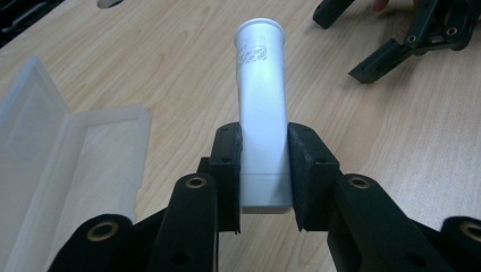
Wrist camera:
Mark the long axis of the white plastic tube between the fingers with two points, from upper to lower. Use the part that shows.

(259,18) and (268,212)

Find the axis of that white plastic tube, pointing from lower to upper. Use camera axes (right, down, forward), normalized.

[-0.01, -0.94, 0.33]

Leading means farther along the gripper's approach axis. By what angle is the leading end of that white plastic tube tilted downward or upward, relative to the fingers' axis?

53 deg up

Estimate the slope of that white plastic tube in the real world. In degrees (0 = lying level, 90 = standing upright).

11 deg

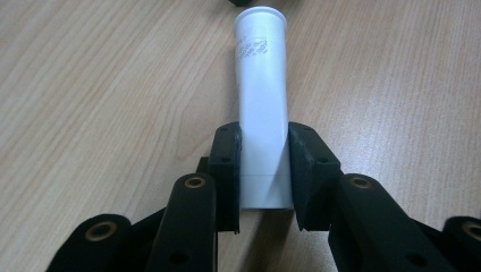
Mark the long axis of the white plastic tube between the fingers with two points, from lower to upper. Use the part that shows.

(267,208) and (259,7)

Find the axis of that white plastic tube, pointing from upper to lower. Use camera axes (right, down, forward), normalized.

[0.02, 0.98, -0.20]

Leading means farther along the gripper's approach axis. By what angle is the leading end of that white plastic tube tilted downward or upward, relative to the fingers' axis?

61 deg up

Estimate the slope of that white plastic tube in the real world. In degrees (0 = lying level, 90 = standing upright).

10 deg

